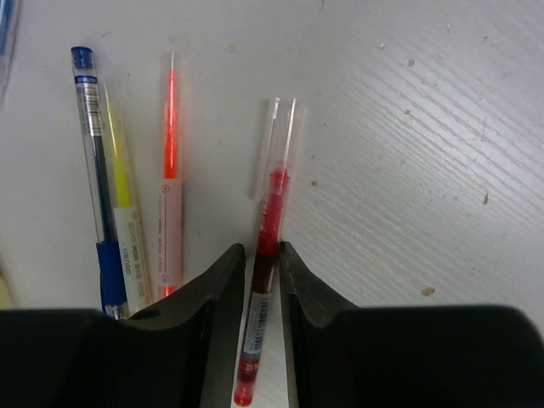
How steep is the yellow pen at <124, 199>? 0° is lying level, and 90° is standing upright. 4 degrees
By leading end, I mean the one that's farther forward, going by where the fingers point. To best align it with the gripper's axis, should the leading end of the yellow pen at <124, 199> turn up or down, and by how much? turn it 44 degrees down
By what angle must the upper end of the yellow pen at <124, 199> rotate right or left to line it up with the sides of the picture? turn it 8 degrees right
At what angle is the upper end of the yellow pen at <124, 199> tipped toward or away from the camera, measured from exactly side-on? 0 degrees
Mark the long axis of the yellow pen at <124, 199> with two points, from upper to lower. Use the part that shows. <108, 82> and <140, 312>
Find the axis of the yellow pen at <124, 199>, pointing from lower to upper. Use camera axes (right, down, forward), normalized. x=-0.11, y=-0.99, z=-0.06
